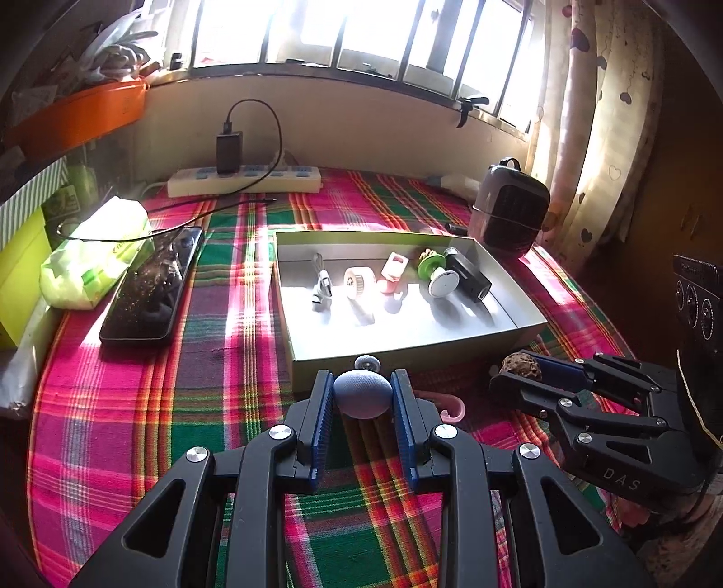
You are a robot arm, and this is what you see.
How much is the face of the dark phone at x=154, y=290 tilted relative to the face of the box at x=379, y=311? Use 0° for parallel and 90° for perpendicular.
1°
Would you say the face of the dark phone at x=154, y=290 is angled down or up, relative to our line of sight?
Up
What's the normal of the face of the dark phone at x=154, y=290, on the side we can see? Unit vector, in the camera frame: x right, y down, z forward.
x=0.20, y=-0.72, z=-0.66
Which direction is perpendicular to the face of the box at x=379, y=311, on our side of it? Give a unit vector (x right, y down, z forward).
x=0.20, y=-0.73, z=-0.65
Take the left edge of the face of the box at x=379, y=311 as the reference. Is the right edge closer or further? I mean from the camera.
Further
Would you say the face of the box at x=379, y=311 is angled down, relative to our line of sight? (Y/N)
N
